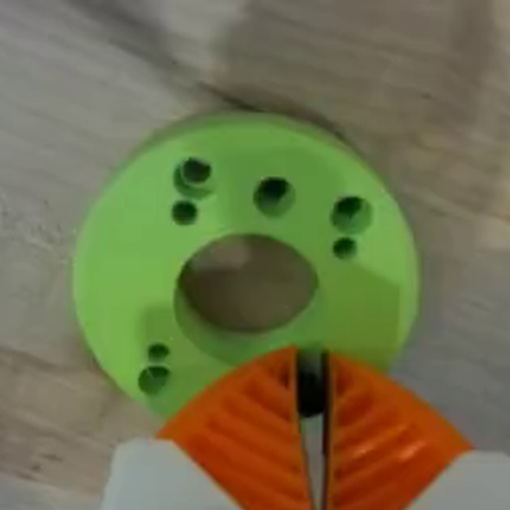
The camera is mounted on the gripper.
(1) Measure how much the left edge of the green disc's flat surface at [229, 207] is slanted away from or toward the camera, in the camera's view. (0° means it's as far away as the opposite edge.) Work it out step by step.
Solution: Normal (right, down, forward): [-0.01, 0.37, -0.93]
Result: 2° away
